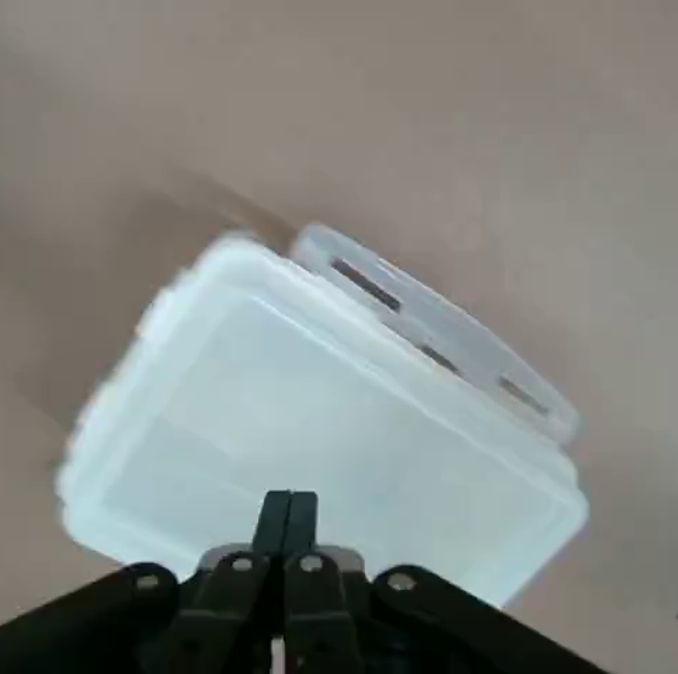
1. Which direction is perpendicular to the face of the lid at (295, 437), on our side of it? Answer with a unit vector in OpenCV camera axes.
[0.04, 0.53, -0.85]
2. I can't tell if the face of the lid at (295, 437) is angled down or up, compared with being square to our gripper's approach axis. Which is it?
Down.
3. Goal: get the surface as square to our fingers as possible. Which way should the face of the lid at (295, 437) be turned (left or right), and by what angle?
Turn it 2° left.
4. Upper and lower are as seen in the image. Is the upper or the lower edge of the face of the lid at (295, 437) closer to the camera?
Upper.
